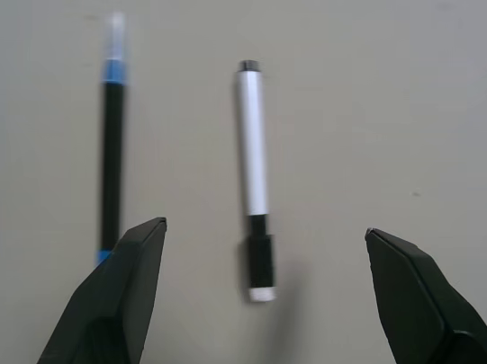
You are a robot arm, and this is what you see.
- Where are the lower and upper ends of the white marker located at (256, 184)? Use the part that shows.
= (262, 301) and (248, 60)
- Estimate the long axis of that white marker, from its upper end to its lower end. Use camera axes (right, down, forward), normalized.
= x=0.06, y=1.00, z=-0.07
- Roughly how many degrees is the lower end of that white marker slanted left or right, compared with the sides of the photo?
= right by 3 deg
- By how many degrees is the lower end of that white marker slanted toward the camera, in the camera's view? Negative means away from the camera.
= 4
